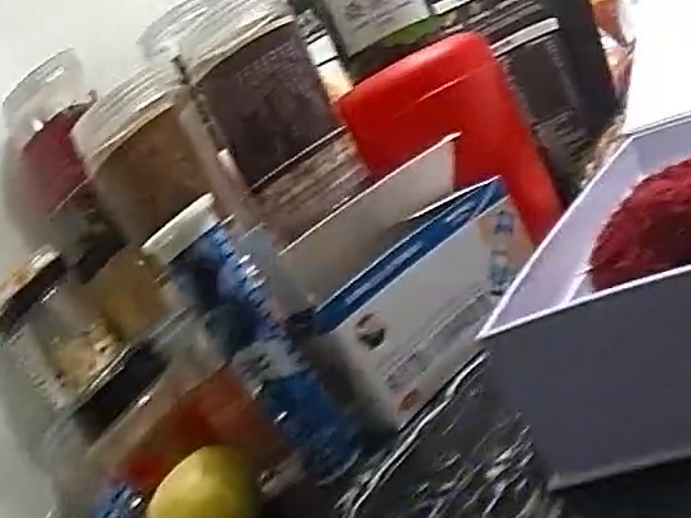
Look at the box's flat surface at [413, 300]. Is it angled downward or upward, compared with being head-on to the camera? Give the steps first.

Normal (right, down, forward): (0.43, -0.18, -0.89)
Result: Upward.

